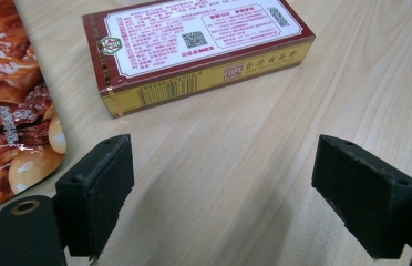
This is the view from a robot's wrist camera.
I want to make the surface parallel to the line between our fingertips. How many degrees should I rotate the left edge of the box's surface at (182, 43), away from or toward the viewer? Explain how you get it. Normal (right, down, forward): (0.04, -0.43, -0.90)
Line between the fingertips: (1.00, 0.00, 0.01)
Result: Turn it 2 degrees away from the viewer
